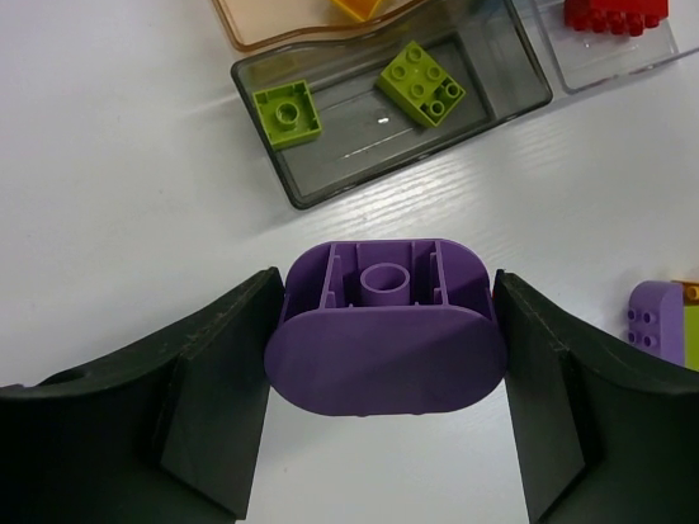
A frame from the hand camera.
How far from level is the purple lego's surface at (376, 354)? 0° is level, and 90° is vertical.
29°
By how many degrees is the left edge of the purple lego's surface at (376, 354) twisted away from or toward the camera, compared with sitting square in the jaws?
0°
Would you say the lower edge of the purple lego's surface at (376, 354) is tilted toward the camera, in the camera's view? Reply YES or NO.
NO
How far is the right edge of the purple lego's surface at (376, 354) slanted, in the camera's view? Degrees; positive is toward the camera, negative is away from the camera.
3
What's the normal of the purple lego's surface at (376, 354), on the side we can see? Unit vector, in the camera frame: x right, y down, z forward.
x=-0.10, y=0.47, z=-0.88
